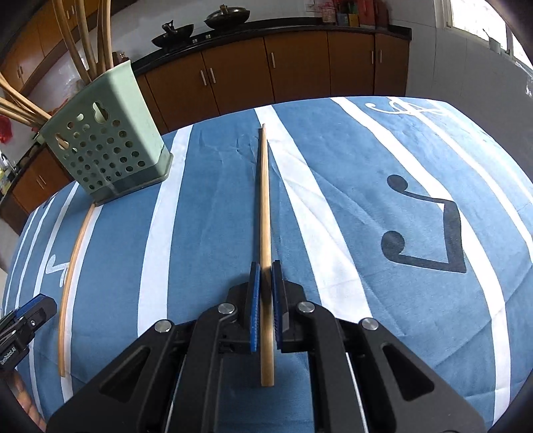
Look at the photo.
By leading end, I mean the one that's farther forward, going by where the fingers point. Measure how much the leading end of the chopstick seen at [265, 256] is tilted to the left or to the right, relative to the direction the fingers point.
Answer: 1 deg left
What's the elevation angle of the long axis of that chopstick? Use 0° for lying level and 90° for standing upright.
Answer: 0 deg
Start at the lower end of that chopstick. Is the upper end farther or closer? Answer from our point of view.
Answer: farther
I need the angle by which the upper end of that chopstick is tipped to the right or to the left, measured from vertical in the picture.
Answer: 1 deg left
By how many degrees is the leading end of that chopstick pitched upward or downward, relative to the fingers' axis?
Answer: 36 deg up
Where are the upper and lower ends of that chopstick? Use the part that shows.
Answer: [263, 124] and [267, 386]
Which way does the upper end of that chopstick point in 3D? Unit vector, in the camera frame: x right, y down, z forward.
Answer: [-0.01, -0.78, 0.62]
